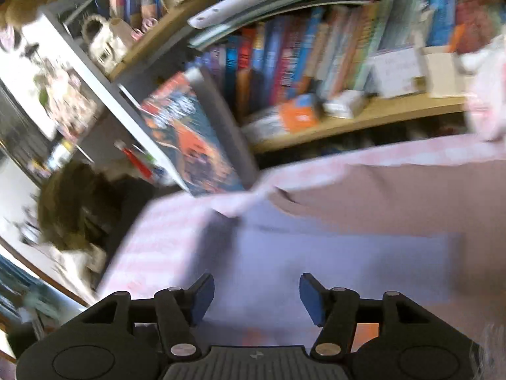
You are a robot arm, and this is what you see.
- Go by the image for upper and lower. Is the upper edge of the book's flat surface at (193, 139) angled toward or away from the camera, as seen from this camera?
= toward the camera
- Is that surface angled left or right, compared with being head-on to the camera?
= left
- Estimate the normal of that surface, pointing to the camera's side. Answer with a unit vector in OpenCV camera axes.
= x=-0.49, y=0.58, z=-0.65
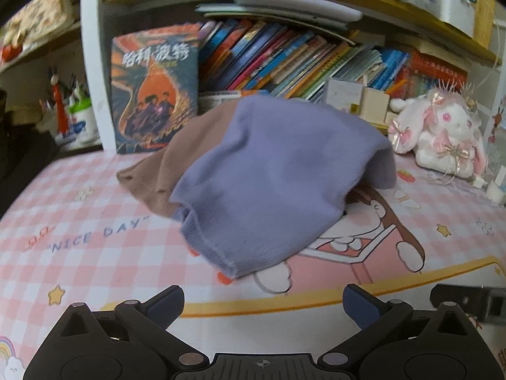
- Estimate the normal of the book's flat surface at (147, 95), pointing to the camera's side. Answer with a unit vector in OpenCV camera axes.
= x=-0.10, y=0.37, z=-0.92
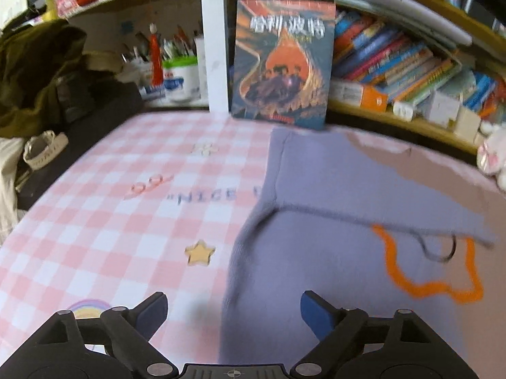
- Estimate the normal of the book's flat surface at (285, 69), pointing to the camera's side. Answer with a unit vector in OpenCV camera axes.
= x=-0.32, y=0.38, z=-0.87
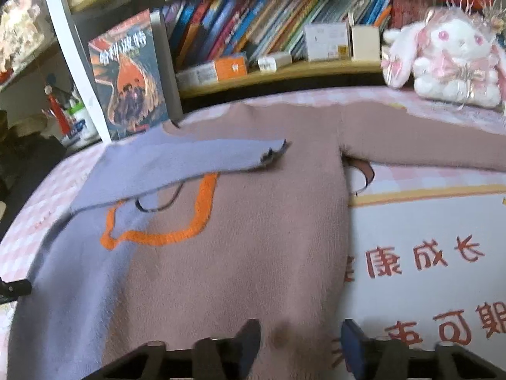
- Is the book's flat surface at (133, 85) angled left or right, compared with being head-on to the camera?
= left
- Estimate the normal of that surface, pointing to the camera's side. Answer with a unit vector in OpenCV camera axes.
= x=-0.31, y=0.45, z=-0.84
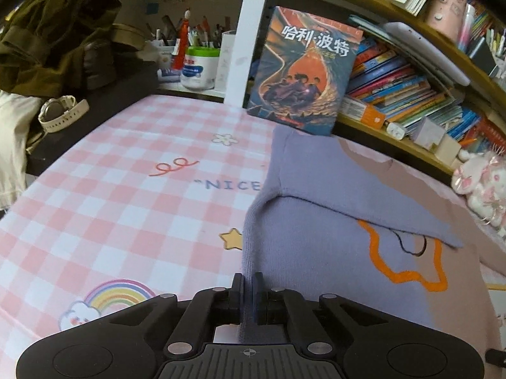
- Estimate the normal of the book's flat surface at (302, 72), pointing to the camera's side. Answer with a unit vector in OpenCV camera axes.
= x=-0.26, y=0.37, z=-0.89
